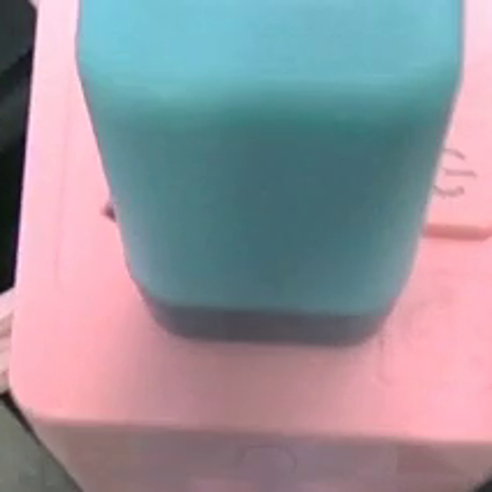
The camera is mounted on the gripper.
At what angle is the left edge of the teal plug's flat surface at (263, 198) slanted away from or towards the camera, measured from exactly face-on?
away from the camera by 1°

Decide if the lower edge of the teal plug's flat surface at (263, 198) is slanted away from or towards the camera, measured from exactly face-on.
away from the camera

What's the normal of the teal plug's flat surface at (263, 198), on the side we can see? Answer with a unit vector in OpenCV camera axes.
[-0.01, 0.89, -0.45]

